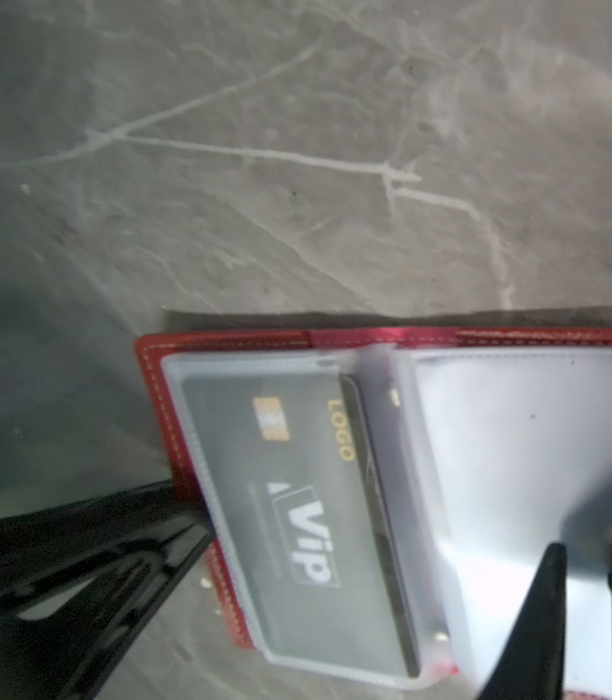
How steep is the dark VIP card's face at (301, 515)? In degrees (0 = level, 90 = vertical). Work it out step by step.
Normal (right, down, forward): [-0.71, 0.26, -0.66]
Up: [-0.71, 0.29, -0.65]
Result: 2°
